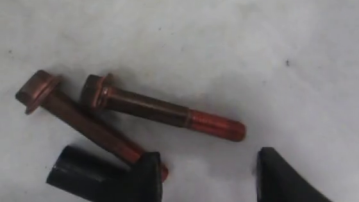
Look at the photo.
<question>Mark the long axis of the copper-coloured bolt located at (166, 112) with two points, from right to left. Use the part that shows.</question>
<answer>(245, 133) and (82, 91)</answer>
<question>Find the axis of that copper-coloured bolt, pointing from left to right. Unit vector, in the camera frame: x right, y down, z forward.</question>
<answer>(0.95, 0.26, 0.17)</answer>
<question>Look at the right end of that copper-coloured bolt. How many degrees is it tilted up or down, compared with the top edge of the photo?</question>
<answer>Down by 14°</answer>
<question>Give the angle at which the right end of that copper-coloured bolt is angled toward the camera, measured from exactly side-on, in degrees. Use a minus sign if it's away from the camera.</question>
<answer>-9</answer>
